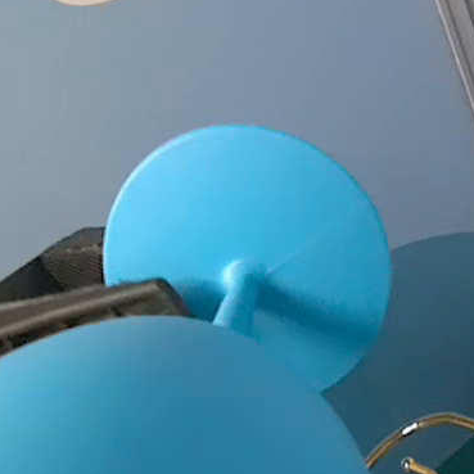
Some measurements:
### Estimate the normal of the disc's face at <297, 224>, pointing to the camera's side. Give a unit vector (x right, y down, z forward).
[-0.23, 0.14, -0.96]

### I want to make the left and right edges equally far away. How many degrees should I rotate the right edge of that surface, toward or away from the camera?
Turn it away from the camera by 10 degrees.

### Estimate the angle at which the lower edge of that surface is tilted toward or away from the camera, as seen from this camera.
Away from the camera by 7 degrees.

